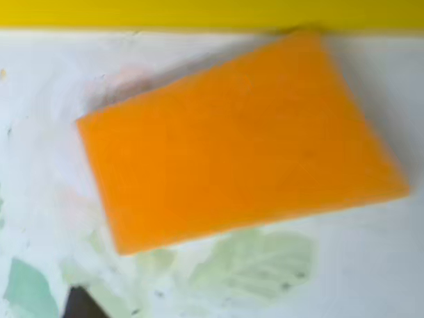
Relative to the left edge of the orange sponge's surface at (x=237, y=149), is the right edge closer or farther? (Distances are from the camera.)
closer
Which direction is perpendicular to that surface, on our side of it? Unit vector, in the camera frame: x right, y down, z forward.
[-0.19, -0.09, -0.98]
